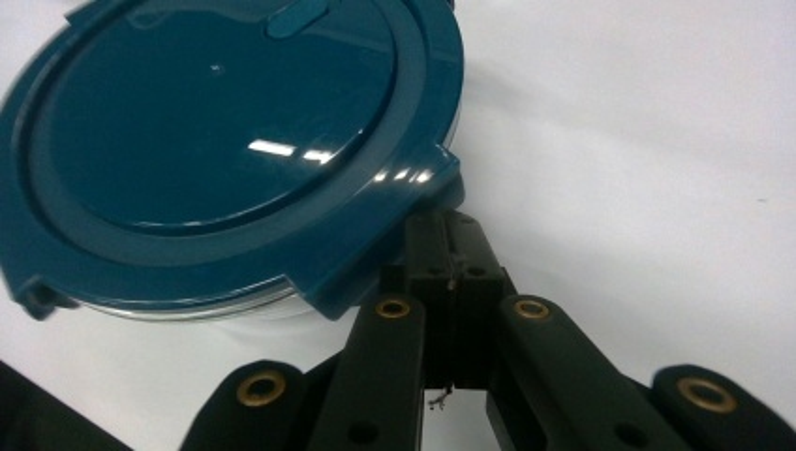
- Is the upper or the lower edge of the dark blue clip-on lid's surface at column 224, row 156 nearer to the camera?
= The lower edge
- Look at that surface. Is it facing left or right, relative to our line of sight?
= Left
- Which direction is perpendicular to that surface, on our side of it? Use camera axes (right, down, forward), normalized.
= (-0.11, -0.38, -0.92)
